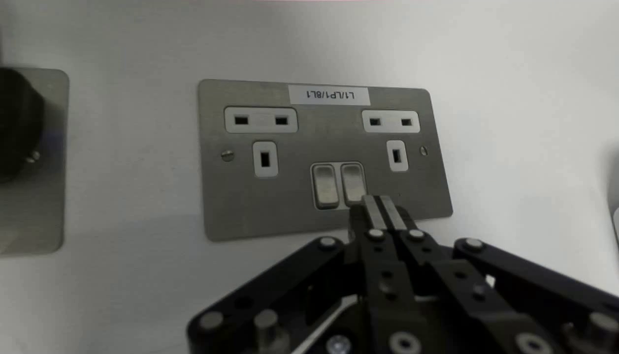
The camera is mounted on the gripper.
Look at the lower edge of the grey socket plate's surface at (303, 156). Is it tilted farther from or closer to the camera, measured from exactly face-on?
Closer to the camera.
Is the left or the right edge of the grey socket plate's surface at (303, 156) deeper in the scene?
The right edge.
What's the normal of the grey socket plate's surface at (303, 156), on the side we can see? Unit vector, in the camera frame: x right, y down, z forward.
(0.28, -0.24, -0.93)
